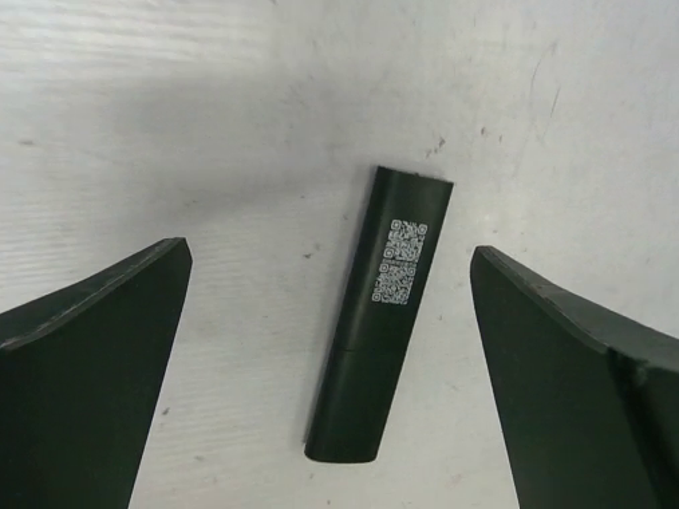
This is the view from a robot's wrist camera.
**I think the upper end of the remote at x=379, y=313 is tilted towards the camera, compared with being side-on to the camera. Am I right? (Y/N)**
Y

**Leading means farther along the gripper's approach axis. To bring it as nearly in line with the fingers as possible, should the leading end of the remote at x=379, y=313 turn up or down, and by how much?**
Turn it down by 48°.

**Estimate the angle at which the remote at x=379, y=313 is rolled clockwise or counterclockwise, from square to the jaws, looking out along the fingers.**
Clockwise by 17°.

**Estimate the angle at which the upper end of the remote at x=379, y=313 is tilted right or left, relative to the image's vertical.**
Right by 14°.

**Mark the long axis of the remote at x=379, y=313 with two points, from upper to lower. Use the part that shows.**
x=415, y=173 and x=340, y=468

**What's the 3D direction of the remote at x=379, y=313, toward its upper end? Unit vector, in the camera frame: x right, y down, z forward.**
x=0.22, y=-0.94, z=-0.26

